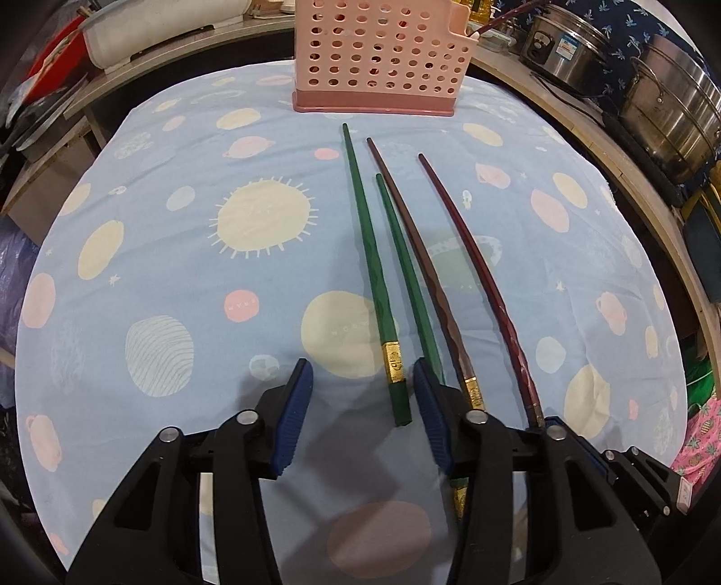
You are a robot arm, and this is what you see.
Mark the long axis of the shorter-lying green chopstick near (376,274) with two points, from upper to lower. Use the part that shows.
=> (344,124) and (404,426)
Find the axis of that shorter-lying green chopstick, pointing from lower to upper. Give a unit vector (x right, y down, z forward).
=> (-0.14, -0.88, 0.44)
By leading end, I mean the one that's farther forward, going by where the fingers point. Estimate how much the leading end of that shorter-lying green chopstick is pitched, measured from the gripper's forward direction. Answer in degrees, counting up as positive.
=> 48
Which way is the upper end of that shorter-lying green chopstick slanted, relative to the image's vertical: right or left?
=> left
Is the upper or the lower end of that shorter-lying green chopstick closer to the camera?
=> lower
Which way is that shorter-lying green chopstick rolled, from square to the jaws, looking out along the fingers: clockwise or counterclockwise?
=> counterclockwise
